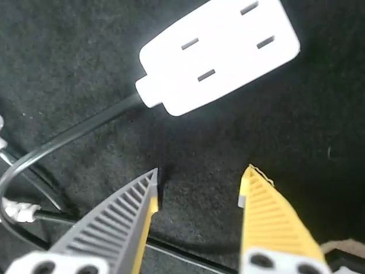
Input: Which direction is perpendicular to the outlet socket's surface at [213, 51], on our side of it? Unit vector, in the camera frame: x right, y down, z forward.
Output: x=-0.10, y=0.23, z=-0.97
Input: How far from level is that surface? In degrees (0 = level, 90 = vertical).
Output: 3°
